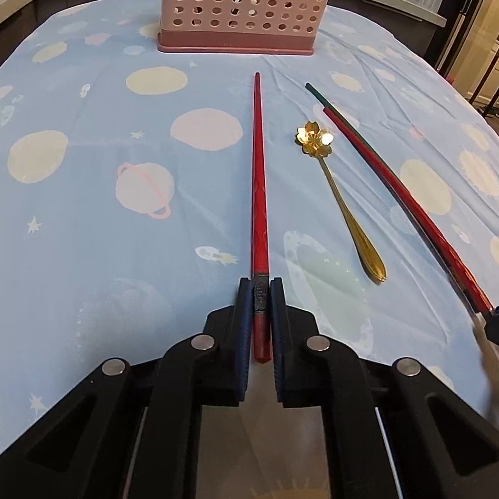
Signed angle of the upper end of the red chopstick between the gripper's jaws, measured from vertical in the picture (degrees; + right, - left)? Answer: -1
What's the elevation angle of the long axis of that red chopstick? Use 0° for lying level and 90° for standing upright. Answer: 3°
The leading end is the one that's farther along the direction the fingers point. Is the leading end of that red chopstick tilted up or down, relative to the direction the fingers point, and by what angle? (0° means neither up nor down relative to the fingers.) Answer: Up by 36°
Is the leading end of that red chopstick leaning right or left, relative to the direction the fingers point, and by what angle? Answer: Left by 1°
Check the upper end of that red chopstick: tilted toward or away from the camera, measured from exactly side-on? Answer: Away
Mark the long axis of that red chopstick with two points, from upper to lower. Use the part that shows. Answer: 257,72 and 261,362
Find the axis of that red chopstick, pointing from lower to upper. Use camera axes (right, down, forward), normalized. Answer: [0.01, -0.86, 0.52]
